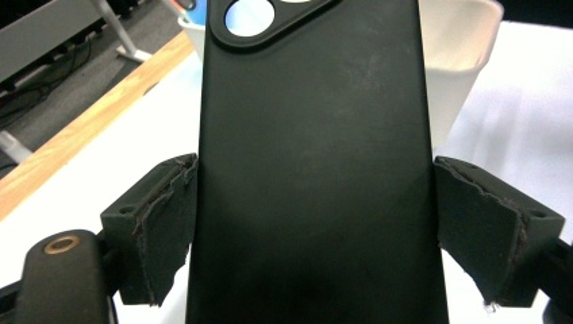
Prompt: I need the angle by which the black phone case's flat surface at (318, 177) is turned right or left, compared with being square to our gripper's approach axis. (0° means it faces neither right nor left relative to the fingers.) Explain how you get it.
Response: Normal (right, down, forward): [0.00, -0.17, -0.99]
Fingers: [0.00, -0.30, 0.95]
Result: 0 deg

